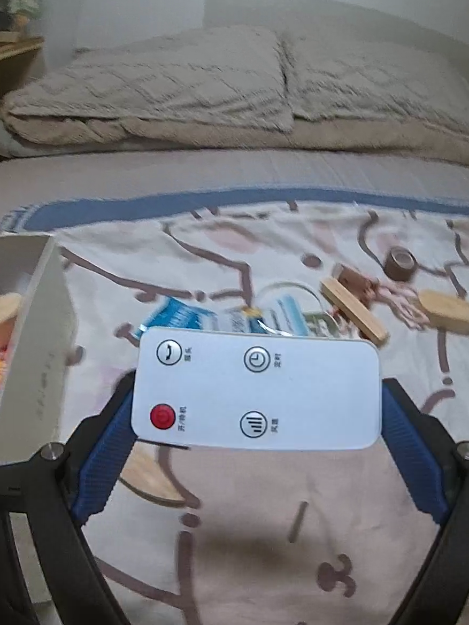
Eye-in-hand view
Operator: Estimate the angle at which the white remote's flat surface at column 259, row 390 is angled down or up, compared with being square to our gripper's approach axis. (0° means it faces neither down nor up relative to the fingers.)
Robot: Up by 37 degrees.
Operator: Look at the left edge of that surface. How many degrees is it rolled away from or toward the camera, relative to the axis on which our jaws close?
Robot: Toward the camera by 1 degree.
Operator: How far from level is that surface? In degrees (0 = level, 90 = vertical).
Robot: 22 degrees.
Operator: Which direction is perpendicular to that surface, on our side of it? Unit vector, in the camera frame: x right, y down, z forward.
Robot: [-0.02, -0.32, -0.95]
